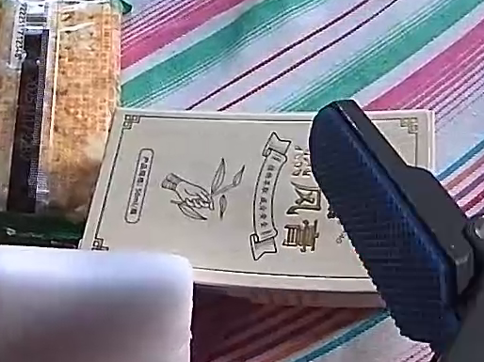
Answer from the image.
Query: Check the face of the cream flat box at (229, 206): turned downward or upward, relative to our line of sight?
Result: up
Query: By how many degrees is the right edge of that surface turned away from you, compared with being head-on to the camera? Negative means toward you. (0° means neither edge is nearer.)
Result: -10
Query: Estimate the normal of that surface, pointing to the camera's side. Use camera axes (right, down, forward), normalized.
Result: x=-0.15, y=-0.25, z=-0.96
